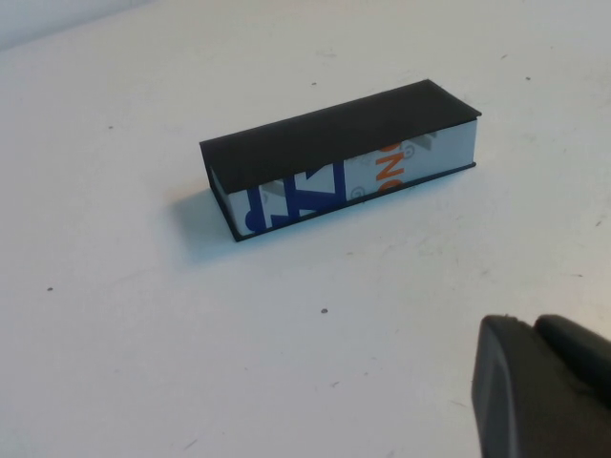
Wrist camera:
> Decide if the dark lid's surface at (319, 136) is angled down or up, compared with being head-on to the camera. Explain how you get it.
Normal (right, down, forward): x=-0.12, y=-0.76, z=-0.64
Result: Up.
